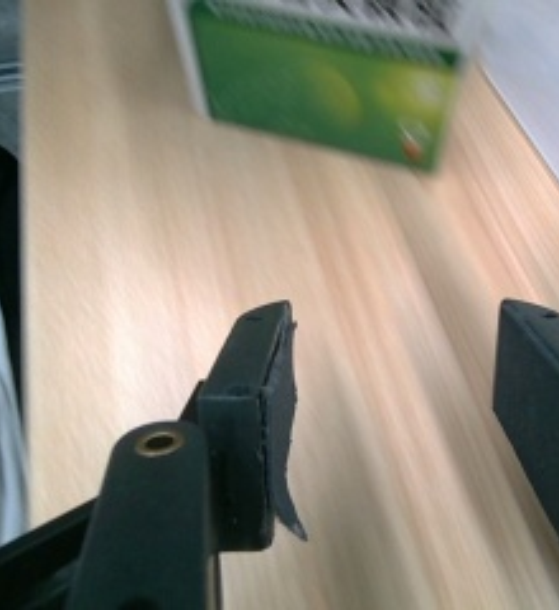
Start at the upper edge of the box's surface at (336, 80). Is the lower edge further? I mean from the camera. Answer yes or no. yes
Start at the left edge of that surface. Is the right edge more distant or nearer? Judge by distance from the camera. nearer
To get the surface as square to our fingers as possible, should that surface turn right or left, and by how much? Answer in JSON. {"turn": "right", "degrees": 18}
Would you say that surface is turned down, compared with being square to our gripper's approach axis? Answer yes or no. yes
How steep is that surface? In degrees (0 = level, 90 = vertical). 81 degrees
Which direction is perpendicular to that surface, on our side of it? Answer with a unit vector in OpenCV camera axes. x=-0.35, y=0.73, z=-0.58
